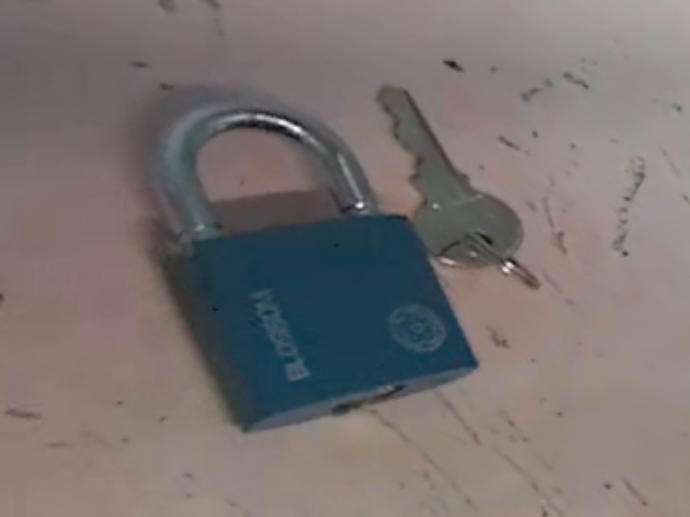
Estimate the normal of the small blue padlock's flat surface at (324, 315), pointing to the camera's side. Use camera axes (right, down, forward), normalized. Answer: x=0.37, y=-0.40, z=-0.84
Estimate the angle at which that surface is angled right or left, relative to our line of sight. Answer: Right by 23°
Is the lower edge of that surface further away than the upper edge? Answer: No
